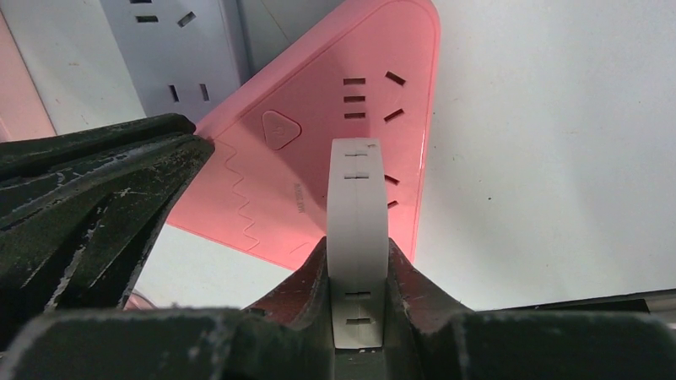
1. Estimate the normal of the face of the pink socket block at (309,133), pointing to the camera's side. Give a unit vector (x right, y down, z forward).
[0.01, 0.58, -0.81]
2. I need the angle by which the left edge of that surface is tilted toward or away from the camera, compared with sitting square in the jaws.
Toward the camera by 3°
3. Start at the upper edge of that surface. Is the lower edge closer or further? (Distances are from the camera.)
Further
